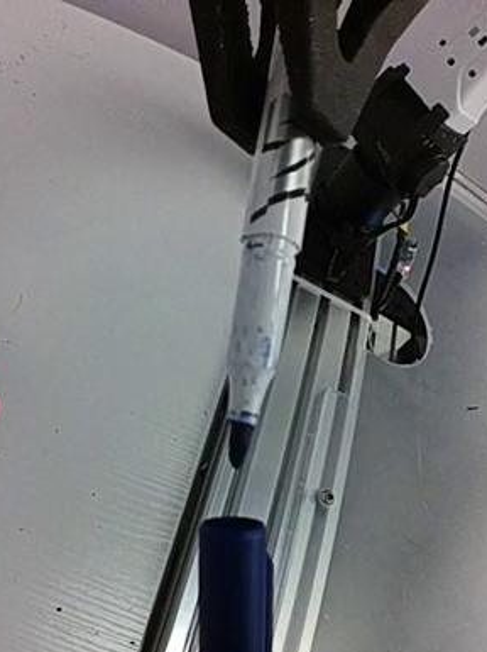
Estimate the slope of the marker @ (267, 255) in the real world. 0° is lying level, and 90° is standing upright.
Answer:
28°
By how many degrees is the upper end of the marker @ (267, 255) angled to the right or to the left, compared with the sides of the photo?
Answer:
right by 7°
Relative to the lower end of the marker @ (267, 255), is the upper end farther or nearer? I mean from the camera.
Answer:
farther
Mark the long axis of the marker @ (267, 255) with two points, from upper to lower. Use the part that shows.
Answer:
(294, 43) and (239, 467)
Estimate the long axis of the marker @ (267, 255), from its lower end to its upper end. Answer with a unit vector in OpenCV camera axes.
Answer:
(0.13, -0.99, 0.11)
